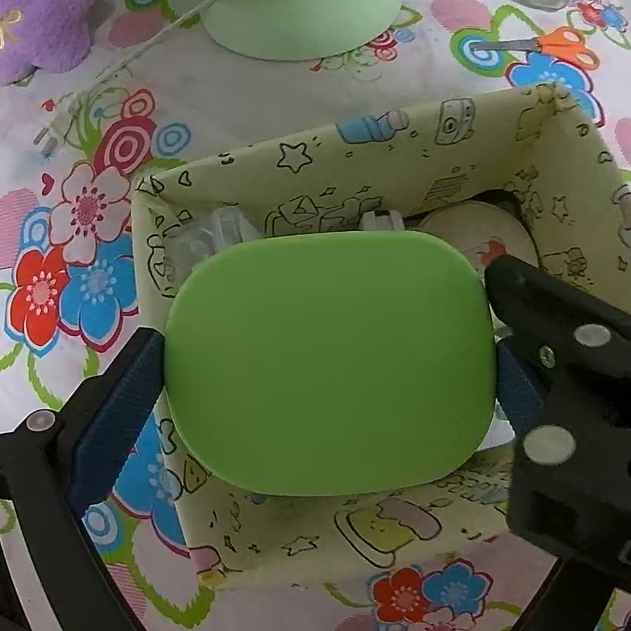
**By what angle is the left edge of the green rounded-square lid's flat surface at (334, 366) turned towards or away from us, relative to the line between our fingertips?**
2° away

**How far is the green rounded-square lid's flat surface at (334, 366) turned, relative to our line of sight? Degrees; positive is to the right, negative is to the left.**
-1

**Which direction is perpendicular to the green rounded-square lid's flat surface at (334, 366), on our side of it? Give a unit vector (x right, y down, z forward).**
(-0.05, -0.04, -1.00)

